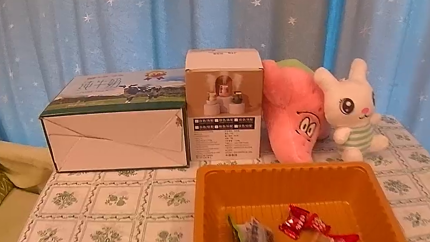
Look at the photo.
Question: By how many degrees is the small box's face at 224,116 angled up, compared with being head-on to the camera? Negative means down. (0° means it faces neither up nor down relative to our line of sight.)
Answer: -26

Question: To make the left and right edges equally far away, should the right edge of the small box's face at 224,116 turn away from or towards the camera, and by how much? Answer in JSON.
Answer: {"turn": "towards", "degrees": 3}

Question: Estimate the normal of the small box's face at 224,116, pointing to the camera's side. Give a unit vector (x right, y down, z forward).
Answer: [0.02, 0.46, -0.89]

